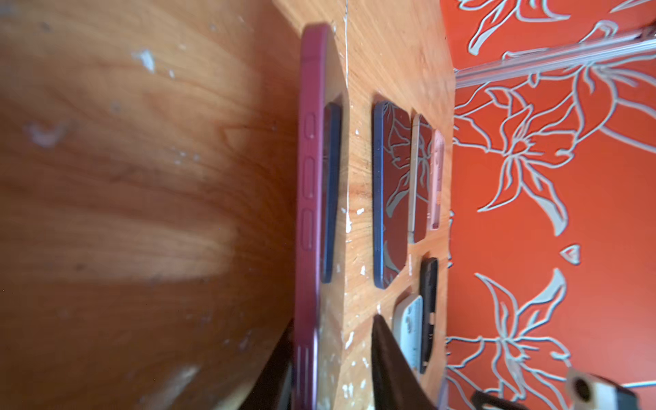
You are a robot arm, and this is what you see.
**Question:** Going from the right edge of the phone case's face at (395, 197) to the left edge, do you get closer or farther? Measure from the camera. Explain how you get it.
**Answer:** Normal (right, down, forward): x=0.80, y=0.07, z=-0.59
Result: closer

